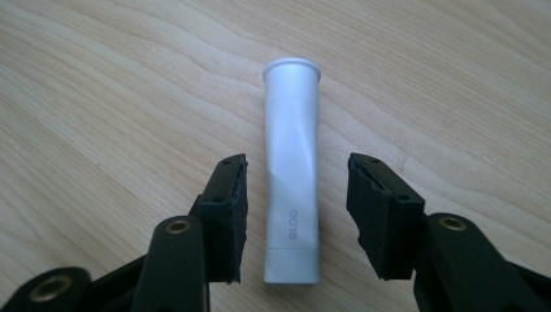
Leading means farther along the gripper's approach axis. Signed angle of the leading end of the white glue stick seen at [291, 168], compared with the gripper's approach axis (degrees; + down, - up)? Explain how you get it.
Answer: Ends: upper [289, 57]; lower [293, 282]
Axis, lower to upper (right, down, forward): (0.00, -0.96, 0.28)
Fingers: (-0.01, -0.31, 0.95)
Result: -56
